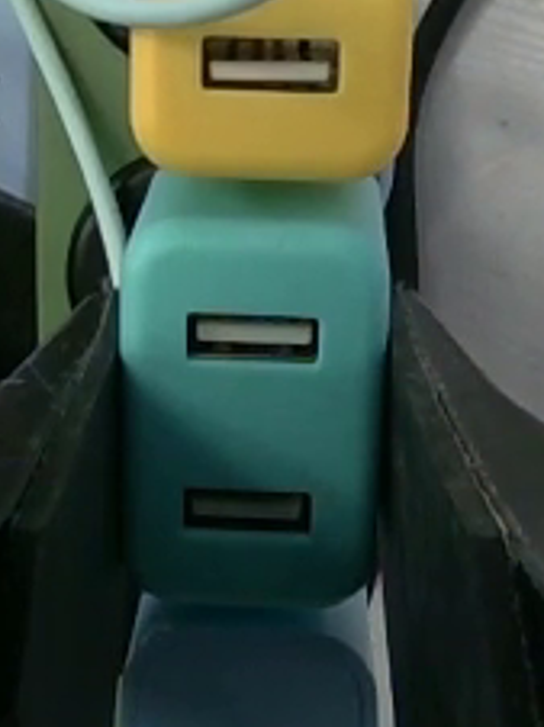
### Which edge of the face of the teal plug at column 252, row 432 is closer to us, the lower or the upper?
Upper.

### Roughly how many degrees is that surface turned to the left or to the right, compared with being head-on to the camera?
Left by 2°.

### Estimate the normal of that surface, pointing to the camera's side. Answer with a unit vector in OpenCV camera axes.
(-0.02, 0.33, -0.95)

